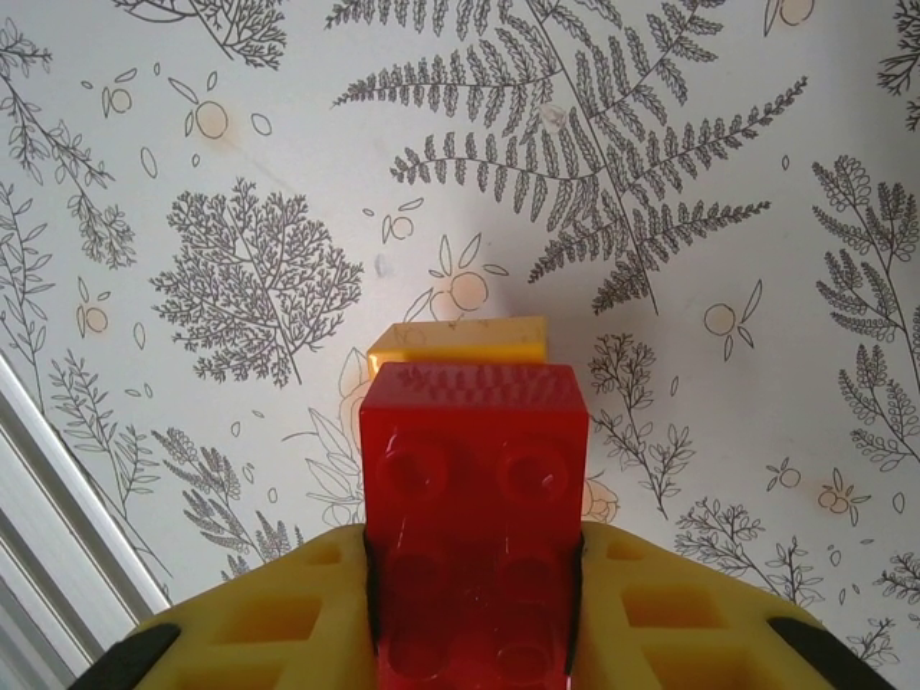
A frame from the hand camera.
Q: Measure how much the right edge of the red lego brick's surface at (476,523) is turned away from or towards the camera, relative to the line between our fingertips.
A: Towards by 4°
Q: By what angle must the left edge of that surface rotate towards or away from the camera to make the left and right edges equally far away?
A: Turn it towards the camera by 3°
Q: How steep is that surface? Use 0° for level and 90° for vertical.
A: 8°
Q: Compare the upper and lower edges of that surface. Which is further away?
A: Lower
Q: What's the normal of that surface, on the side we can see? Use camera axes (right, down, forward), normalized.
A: (-0.08, 0.16, -0.98)
